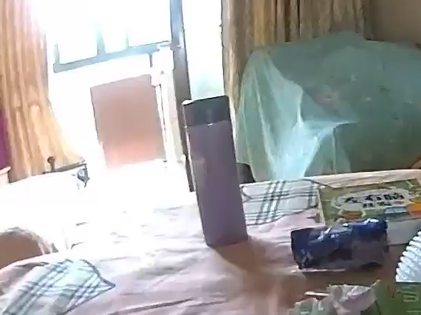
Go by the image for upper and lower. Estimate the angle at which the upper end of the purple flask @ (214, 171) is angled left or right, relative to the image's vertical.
Left by 8°
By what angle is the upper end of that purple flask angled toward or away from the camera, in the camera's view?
Toward by 9°
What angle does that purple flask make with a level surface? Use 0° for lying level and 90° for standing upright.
86°
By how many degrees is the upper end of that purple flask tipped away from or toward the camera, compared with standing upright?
Away by 4°
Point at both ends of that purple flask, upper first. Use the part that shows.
(205, 98) and (226, 244)
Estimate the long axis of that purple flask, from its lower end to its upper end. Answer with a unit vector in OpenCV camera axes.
[-0.15, -0.98, -0.11]
